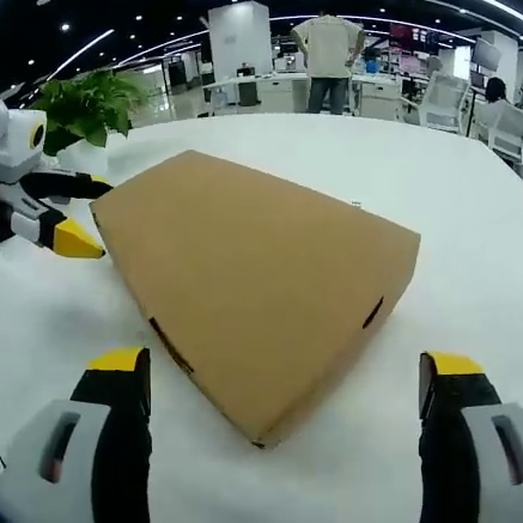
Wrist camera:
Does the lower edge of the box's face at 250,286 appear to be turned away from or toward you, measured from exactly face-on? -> toward me
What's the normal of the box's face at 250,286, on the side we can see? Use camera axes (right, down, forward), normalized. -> [-0.14, -0.69, -0.72]
